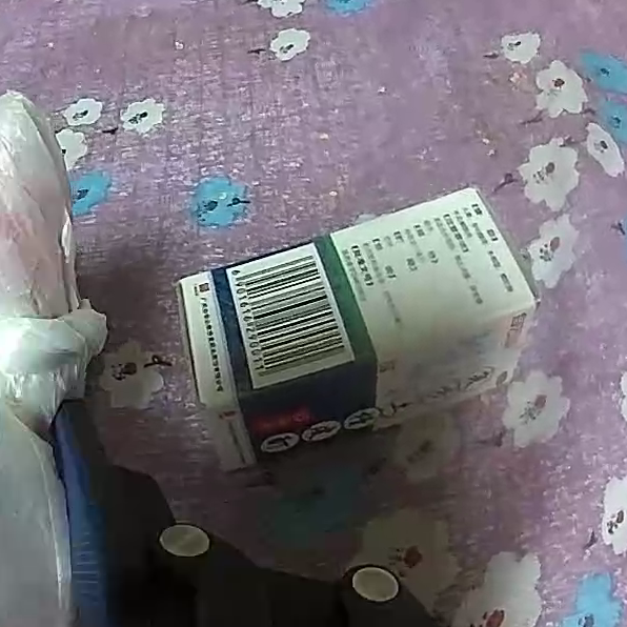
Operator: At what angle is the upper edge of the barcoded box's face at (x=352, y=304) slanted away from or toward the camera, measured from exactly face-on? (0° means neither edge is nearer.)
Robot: Away by 35°.
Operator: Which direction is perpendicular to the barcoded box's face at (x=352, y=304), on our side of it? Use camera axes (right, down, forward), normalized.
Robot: (-0.08, -0.56, -0.82)
